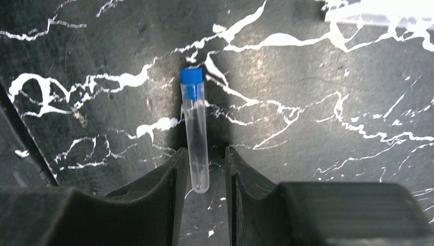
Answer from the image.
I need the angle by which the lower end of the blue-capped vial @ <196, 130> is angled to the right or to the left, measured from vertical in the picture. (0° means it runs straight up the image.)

right by 5°

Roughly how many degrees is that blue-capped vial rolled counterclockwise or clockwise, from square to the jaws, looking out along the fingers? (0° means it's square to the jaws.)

CCW by 3°

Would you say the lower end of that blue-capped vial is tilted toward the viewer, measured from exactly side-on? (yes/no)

no

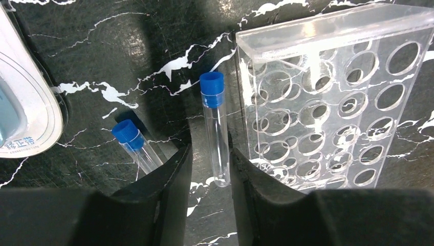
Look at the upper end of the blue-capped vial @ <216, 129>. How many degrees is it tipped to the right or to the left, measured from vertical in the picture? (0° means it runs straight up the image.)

left by 7°

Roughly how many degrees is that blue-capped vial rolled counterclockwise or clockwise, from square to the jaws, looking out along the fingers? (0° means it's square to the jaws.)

CCW by 6°

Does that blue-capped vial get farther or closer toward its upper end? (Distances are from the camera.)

closer

